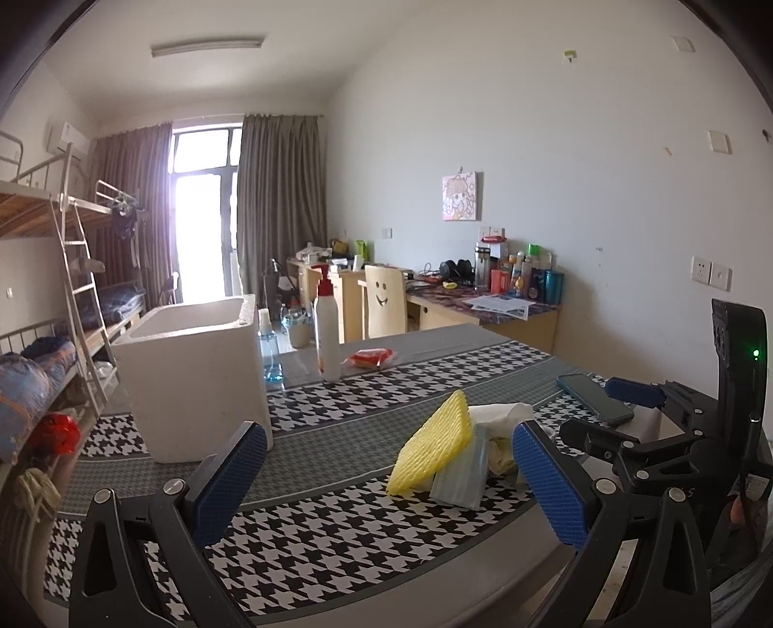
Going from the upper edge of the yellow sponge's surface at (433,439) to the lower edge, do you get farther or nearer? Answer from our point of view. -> nearer
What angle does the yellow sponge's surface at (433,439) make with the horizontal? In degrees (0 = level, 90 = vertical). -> 55°
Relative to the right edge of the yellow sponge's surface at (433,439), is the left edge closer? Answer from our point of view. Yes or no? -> no
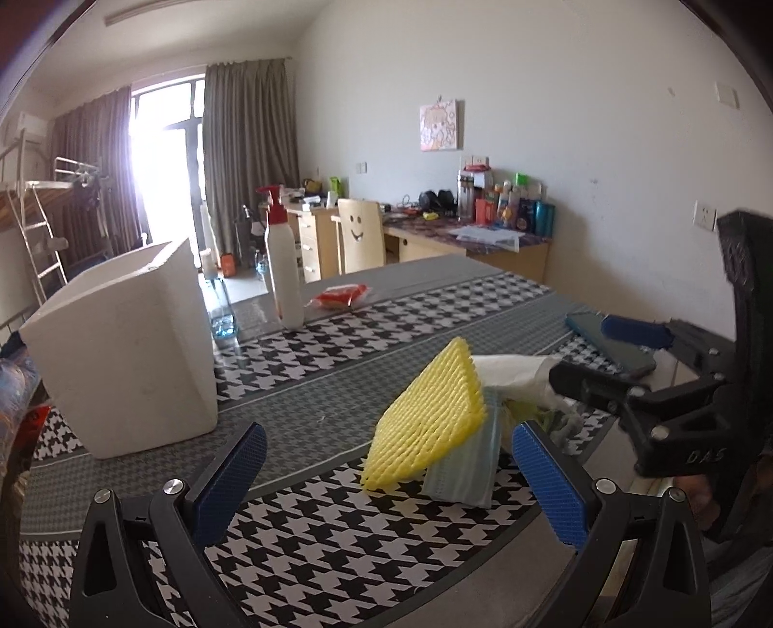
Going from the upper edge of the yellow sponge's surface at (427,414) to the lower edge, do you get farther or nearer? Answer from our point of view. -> nearer
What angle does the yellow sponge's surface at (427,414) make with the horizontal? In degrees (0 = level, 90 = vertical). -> 57°
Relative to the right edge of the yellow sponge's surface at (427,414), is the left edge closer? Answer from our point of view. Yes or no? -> no
